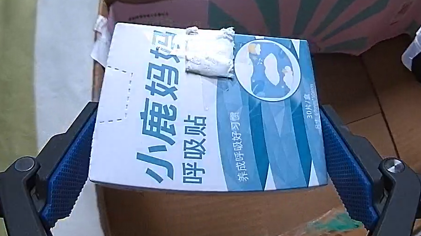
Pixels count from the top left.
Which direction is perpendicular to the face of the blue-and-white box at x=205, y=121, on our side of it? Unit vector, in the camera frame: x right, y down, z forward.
[0.14, -0.29, -0.95]

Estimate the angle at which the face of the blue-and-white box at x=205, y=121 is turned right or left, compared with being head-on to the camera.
8° right

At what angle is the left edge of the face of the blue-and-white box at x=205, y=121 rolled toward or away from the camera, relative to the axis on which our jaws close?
7° toward

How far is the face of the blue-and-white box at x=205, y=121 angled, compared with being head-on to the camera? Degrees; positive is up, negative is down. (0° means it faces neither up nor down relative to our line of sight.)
16

